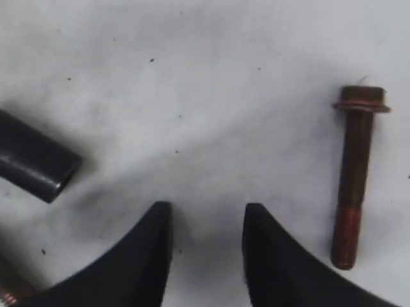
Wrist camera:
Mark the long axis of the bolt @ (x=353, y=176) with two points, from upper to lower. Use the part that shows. (x=364, y=86) and (x=342, y=269)
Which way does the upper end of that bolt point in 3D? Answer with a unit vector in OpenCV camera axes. [0.09, -0.99, -0.11]
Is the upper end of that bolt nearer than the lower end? Yep.
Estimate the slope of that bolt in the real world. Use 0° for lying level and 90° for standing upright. 0 deg.
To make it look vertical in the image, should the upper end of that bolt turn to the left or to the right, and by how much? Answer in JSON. {"turn": "left", "degrees": 7}
